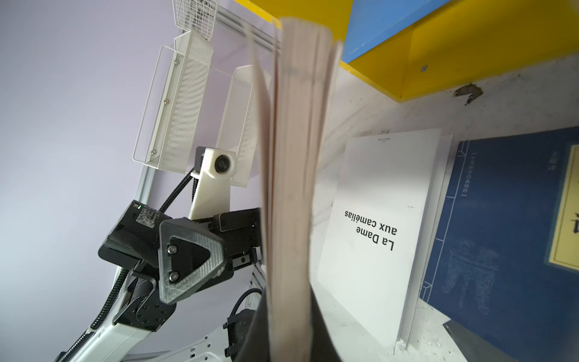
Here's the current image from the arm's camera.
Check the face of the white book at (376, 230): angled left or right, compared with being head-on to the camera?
left
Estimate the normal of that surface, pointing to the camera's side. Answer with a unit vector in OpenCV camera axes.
[-0.88, -0.17, -0.44]
